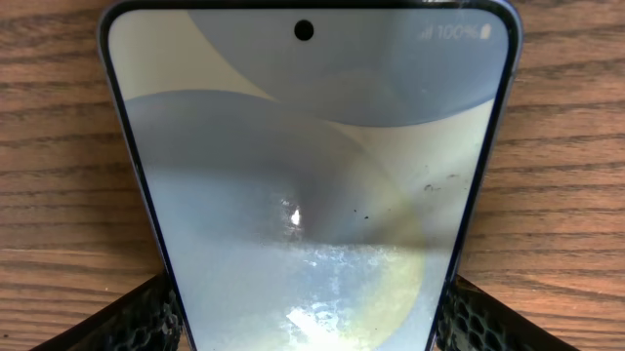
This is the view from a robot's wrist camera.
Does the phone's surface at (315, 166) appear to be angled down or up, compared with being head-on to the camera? down
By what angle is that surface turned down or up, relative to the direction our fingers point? 2° down
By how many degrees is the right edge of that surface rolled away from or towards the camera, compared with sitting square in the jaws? 1° towards the camera
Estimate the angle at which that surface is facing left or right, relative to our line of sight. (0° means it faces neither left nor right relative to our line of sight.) 1° left
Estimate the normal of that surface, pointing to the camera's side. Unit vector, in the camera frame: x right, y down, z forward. x=-0.02, y=0.46, z=-0.89
